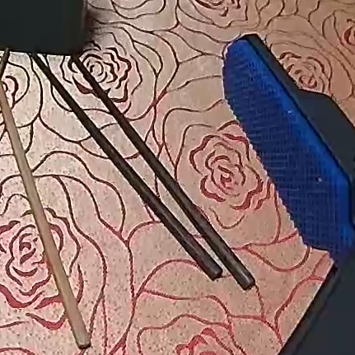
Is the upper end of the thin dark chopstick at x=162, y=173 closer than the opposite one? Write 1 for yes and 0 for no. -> 0
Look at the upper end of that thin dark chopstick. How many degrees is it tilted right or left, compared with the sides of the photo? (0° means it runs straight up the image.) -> Left by 38°.
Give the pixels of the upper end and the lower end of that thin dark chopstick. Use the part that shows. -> x=72, y=55 and x=252, y=286
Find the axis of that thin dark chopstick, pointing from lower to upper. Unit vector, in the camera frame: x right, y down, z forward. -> (-0.55, -0.70, 0.47)
